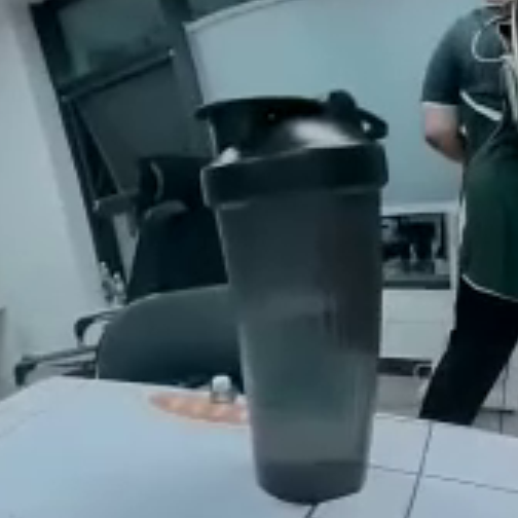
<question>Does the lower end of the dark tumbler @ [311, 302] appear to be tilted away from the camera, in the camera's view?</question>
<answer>Yes</answer>
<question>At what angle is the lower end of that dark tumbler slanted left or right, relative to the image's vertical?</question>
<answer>Right by 1°</answer>
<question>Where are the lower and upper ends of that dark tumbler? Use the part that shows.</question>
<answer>[303, 502] and [293, 89]</answer>
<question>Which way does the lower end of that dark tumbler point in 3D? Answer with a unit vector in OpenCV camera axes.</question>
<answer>(0.08, 0.98, 0.17)</answer>
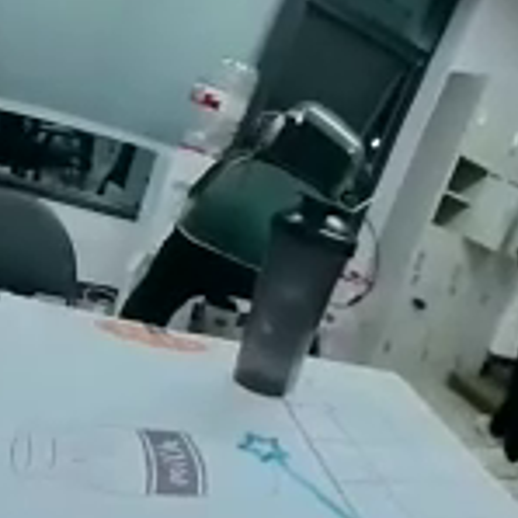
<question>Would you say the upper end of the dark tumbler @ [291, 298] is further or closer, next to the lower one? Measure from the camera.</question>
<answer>Closer</answer>
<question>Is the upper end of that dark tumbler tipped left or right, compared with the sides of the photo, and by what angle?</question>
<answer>Right by 20°</answer>
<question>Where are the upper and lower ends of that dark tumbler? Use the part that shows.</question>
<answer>[327, 204] and [259, 393]</answer>
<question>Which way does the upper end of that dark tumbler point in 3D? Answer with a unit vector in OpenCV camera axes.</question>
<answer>(0.32, -0.92, -0.23)</answer>
